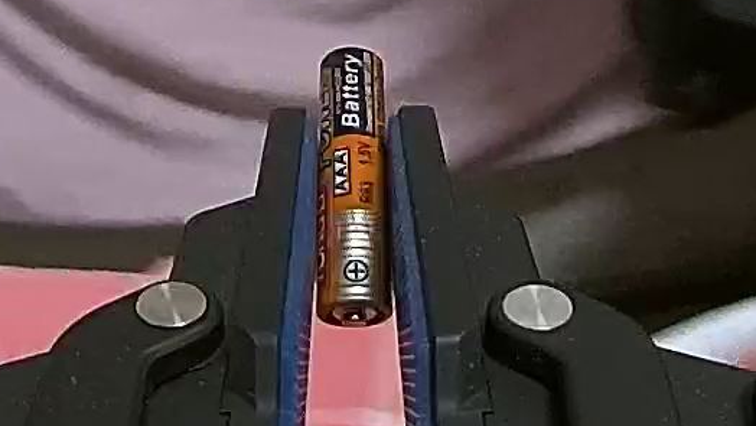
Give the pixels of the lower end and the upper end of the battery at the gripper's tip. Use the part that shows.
[355, 327] and [350, 48]
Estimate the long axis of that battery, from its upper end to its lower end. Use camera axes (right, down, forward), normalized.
x=0.04, y=0.81, z=-0.58
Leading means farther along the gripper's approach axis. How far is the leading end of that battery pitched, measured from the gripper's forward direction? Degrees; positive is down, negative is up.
-19
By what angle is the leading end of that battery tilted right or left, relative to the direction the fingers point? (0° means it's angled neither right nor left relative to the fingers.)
0 deg
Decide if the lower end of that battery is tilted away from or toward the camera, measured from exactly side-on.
Toward the camera
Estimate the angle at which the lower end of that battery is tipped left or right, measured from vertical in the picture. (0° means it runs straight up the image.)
Right by 1 deg
